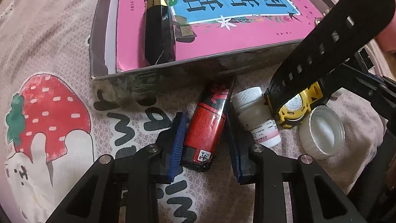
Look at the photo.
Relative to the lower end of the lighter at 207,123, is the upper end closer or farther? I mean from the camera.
farther
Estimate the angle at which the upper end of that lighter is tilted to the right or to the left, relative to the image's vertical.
17° right
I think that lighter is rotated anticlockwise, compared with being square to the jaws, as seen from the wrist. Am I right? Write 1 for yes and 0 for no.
0
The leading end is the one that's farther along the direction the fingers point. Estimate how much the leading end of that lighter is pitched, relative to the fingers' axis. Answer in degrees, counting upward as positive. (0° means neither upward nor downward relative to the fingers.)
44
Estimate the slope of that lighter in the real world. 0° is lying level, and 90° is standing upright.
1°
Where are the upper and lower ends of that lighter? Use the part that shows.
221,76 and 192,170
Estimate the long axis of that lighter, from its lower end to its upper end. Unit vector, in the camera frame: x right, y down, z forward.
(0.31, -0.91, 0.28)
